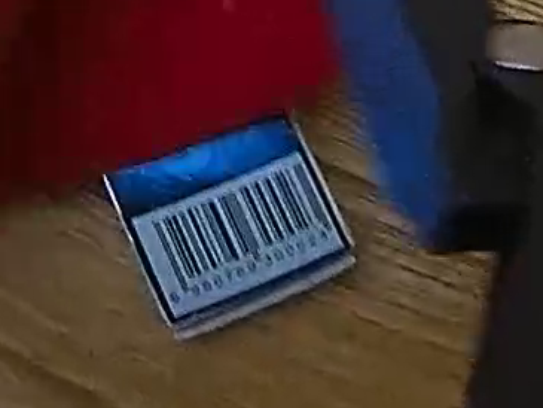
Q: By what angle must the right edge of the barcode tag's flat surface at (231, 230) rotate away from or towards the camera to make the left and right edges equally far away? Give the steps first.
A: Normal (right, down, forward): [0.16, 0.03, -0.99]
Result: Turn it towards the camera by 7 degrees.
